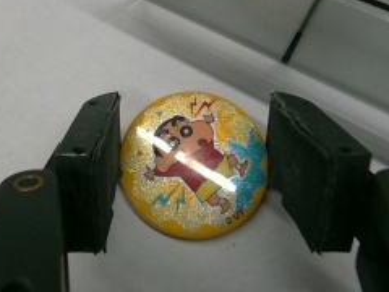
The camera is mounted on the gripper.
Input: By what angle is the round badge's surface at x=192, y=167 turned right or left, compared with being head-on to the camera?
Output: right by 3°
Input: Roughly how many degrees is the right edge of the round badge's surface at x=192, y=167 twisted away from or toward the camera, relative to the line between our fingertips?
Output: toward by 2°
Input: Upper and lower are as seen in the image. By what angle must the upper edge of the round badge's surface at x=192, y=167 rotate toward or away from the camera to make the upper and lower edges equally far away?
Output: turn it toward the camera by 13°
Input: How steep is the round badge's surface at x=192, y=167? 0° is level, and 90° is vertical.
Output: 3°
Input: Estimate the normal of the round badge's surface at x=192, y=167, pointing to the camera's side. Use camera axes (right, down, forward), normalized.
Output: (0.06, -0.29, -0.96)
